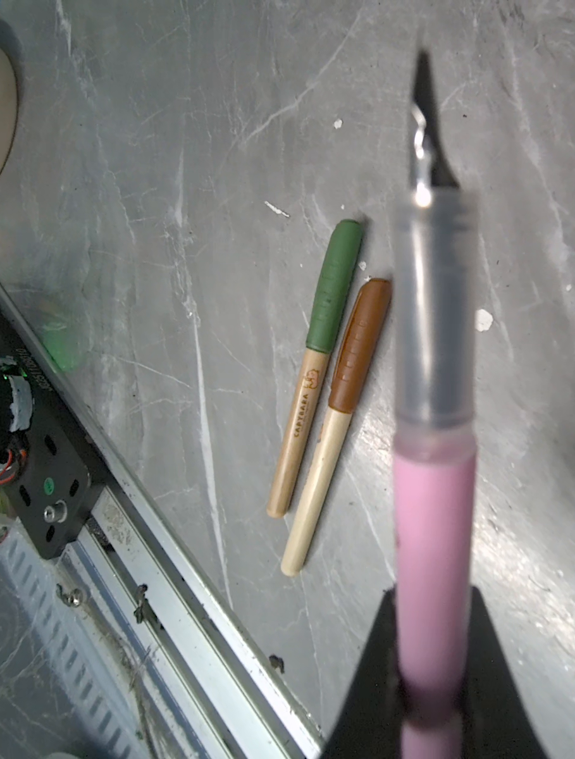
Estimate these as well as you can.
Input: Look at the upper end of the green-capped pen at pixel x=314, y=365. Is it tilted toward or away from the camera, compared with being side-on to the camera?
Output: toward
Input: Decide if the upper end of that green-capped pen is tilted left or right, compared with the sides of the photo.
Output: right
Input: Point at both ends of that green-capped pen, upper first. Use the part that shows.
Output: x=351, y=219 and x=276, y=517
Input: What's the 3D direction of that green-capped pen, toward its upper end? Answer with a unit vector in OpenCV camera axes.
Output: x=0.23, y=-0.95, z=-0.21
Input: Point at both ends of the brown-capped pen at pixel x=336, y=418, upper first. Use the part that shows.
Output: x=380, y=278 and x=288, y=575
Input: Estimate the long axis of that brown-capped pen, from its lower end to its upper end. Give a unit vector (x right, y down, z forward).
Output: x=0.27, y=-0.93, z=-0.24
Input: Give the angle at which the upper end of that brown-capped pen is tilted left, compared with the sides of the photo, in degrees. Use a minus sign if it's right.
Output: -17
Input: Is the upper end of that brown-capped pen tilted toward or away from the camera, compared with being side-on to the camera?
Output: toward
